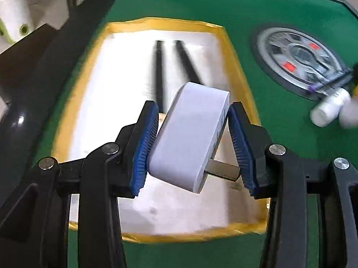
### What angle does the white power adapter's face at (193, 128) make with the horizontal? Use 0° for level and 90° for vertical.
13 degrees.

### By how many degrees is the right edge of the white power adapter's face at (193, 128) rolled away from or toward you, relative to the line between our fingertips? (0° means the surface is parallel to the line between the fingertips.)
Toward me by 2 degrees.

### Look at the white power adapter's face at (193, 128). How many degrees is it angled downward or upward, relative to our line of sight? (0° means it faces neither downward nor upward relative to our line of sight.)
Upward by 24 degrees.

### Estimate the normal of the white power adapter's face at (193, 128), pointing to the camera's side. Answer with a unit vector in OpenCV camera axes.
[-0.08, -0.38, -0.92]

